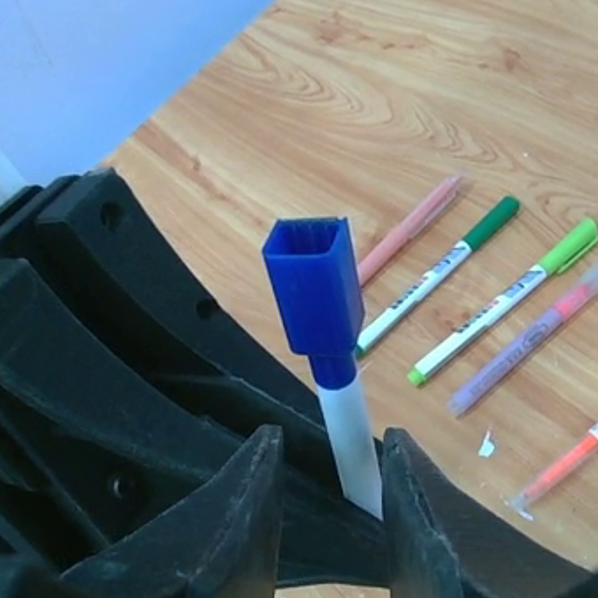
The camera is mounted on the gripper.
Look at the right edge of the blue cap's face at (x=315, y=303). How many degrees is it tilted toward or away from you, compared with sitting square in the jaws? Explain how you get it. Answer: Normal (right, down, forward): x=-0.14, y=0.60, z=-0.79
Line between the fingertips: x=1.00, y=0.00, z=-0.05
Result: Toward by 5°.
